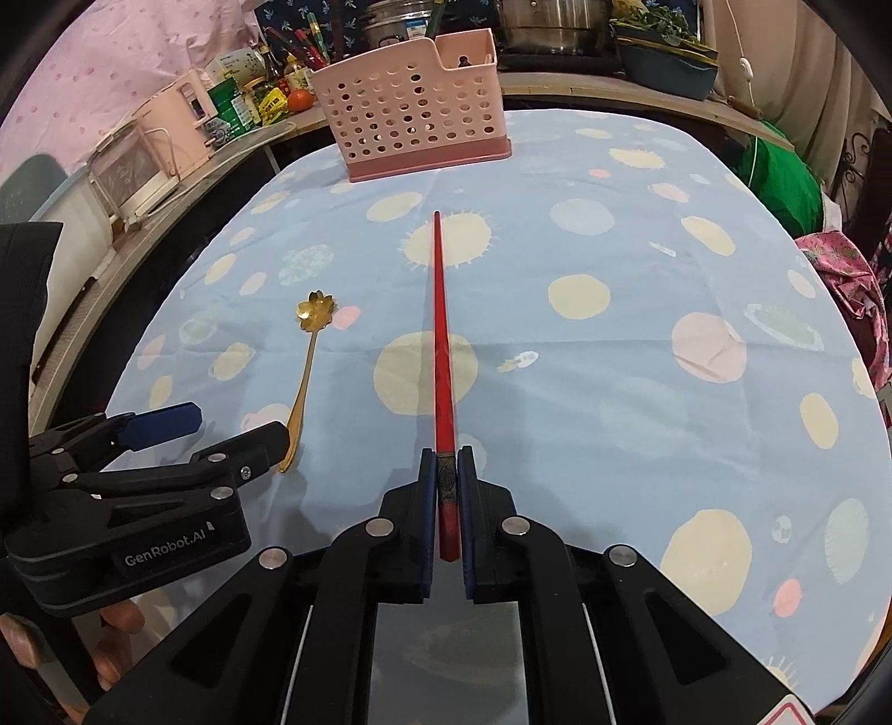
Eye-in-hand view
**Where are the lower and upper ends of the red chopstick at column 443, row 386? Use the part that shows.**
column 451, row 561 and column 436, row 211

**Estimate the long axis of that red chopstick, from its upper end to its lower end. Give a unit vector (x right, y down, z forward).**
[0.04, 0.73, -0.69]

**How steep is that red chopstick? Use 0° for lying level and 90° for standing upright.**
7 degrees.

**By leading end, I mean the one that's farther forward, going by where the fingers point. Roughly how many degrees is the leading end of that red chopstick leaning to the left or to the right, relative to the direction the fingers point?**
To the left by 3 degrees.

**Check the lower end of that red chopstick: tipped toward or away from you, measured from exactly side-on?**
Toward me.

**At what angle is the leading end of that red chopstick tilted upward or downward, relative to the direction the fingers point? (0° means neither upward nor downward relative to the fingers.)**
Upward by 34 degrees.

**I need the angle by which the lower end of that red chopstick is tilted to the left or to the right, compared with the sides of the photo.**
To the right by 2 degrees.

